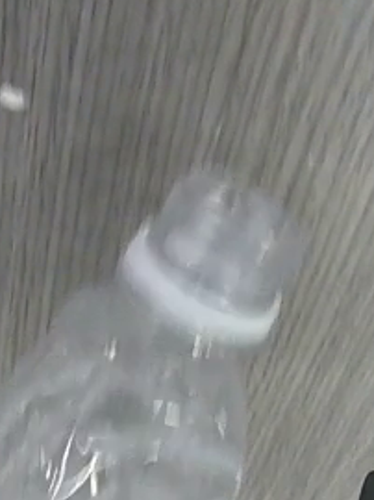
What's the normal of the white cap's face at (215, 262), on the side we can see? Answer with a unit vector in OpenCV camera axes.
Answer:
[0.11, 0.45, -0.88]
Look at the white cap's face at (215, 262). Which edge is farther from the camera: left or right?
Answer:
The right edge.
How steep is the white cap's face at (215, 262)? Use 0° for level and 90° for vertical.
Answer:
7°.
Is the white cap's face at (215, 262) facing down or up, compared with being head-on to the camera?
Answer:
Down.
